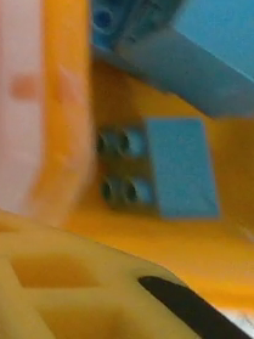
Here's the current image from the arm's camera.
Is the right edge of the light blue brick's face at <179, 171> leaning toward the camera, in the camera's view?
No
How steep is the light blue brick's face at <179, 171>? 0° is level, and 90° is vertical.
3°
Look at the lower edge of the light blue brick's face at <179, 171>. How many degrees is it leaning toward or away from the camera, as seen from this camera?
3° toward
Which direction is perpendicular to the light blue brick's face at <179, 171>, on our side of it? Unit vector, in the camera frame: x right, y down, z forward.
(0.42, -0.04, -0.91)
